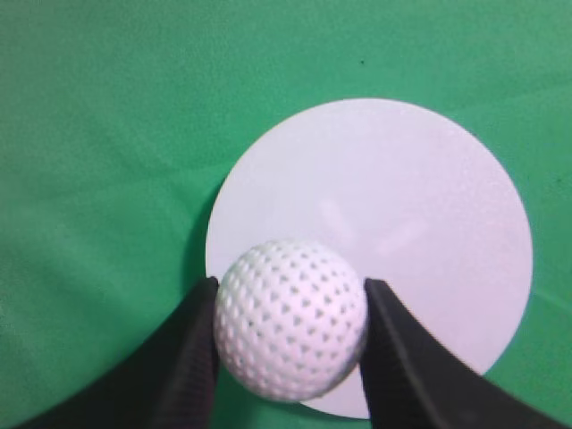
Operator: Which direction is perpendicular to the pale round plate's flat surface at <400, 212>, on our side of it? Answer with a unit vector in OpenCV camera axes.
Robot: [-0.15, 0.09, -0.98]
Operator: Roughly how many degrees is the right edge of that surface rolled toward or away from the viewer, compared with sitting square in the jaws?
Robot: 8° toward
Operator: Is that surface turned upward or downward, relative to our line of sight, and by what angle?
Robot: 5° down
